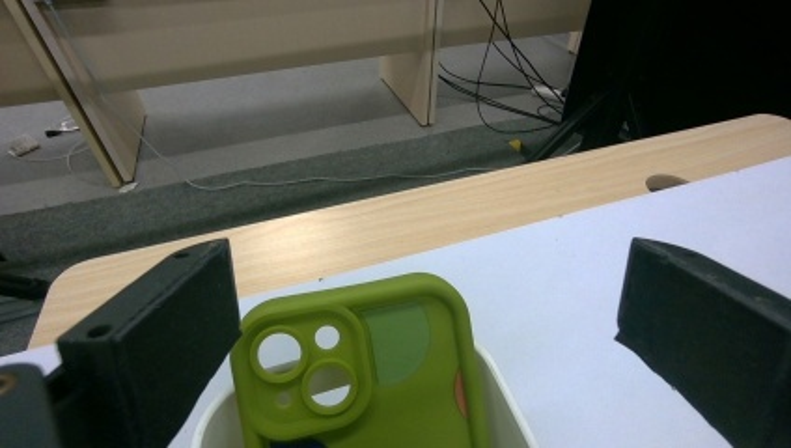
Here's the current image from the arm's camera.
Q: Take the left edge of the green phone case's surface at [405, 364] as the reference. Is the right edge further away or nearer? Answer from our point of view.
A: further away
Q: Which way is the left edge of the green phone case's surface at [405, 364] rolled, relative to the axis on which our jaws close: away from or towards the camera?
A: towards
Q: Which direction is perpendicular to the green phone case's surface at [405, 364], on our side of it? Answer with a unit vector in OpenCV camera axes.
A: [0.17, 0.01, -0.99]
